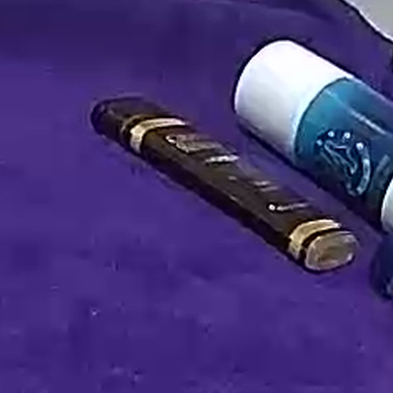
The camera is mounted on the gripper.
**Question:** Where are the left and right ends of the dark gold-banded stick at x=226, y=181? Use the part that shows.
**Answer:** x=96, y=102 and x=350, y=268

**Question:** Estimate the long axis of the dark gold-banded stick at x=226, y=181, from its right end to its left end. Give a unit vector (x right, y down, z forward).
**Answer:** x=-0.74, y=-0.48, z=0.47

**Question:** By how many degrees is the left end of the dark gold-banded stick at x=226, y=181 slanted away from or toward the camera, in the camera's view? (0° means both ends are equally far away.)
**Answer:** 28 deg away from the camera

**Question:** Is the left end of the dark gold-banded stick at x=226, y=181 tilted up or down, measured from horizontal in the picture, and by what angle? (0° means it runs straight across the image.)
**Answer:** 33 deg up

